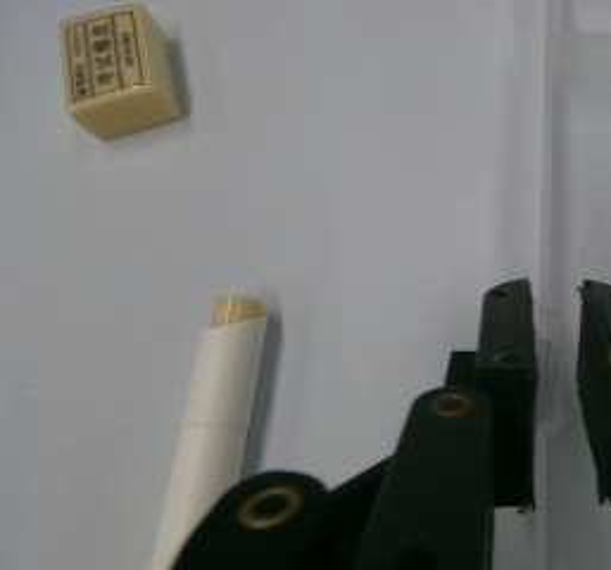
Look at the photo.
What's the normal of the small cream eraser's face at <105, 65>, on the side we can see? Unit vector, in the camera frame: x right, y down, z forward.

[-0.33, -0.34, -0.88]

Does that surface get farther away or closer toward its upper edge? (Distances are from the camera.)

farther away

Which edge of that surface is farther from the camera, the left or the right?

the left edge

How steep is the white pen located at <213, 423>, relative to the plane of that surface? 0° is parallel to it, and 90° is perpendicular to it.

0°

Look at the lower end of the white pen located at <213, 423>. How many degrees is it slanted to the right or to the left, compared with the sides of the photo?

to the left by 14°

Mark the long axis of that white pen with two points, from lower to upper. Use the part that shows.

<176, 568> and <244, 298>

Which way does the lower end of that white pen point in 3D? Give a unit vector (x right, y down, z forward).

[-0.19, 0.94, -0.29]

